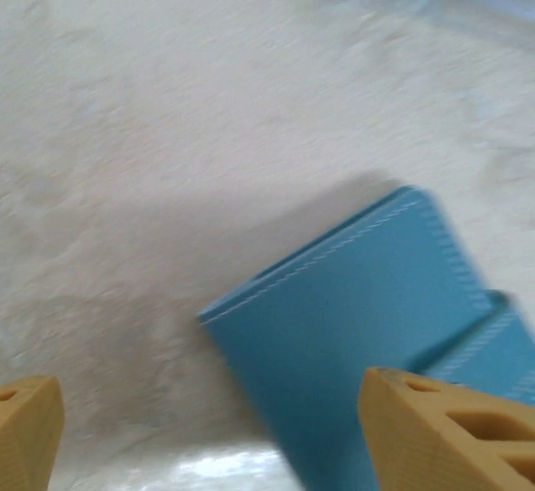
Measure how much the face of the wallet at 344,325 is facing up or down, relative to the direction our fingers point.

up by 30 degrees

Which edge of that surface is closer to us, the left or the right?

left

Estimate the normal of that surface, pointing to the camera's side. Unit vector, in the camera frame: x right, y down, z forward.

[0.20, -0.06, -0.98]

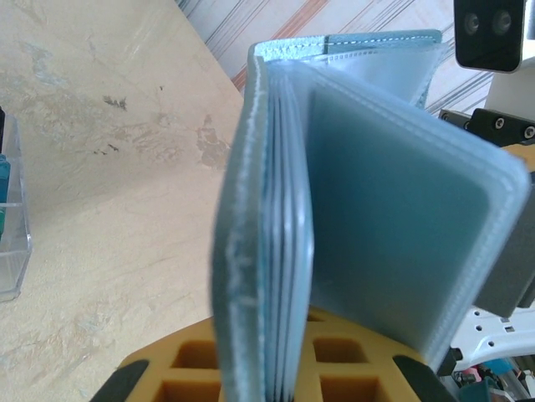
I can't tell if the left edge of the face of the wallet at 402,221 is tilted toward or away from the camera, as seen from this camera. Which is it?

away

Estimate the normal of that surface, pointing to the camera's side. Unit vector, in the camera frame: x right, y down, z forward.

[-0.66, 0.22, -0.72]

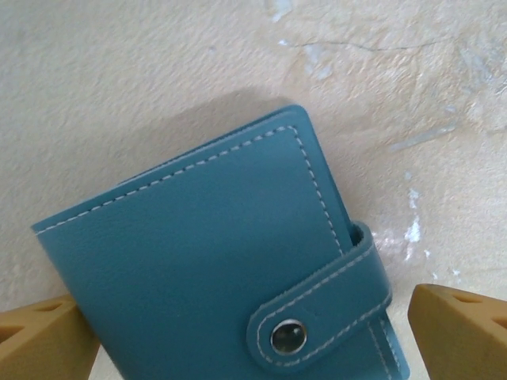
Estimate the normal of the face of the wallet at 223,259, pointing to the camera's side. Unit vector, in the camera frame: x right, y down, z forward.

[0.13, 0.08, -0.99]

